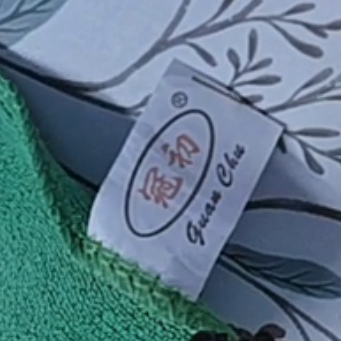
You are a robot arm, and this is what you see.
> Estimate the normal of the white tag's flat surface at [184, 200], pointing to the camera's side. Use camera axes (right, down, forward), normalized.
[0.07, 0.04, -1.00]
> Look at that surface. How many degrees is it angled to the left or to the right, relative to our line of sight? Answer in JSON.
{"direction": "right", "degrees": 6}
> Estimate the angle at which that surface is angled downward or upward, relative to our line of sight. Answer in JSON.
{"direction": "down", "degrees": 5}
